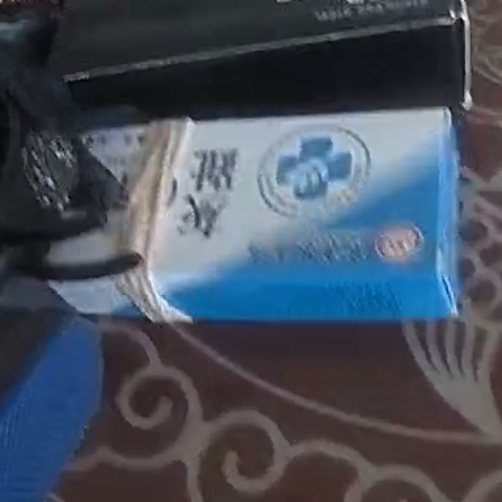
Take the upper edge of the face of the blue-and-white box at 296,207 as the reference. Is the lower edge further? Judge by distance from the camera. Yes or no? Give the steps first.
Normal (right, down, forward): [-0.33, -0.45, -0.83]
Result: No.
